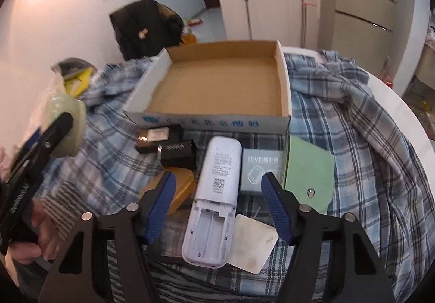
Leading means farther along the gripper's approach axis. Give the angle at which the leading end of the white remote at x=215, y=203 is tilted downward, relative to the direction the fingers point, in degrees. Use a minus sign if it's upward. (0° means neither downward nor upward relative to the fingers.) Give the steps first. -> Ends: upper x=226, y=137; lower x=204, y=267
Axis, lower to upper (right, down, forward): x=0.15, y=-0.83, z=0.54
Fingers: x=-0.01, y=-0.37, z=0.93
Result: -35
